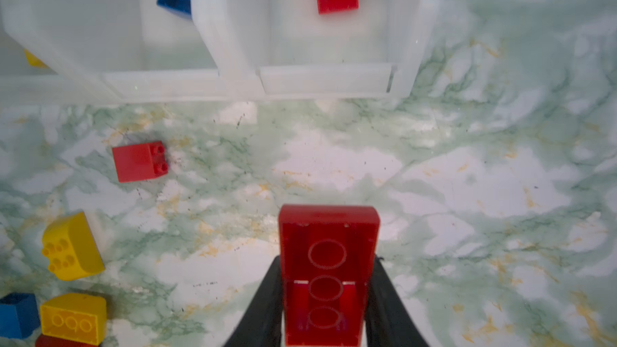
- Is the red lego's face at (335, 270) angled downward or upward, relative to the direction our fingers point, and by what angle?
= 6° up
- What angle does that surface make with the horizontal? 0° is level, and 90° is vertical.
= 15°
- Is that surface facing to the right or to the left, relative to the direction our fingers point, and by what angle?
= 2° left
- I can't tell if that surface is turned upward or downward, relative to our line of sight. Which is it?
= Down
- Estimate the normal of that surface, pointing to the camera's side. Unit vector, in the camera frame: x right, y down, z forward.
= (-0.06, 0.49, -0.87)
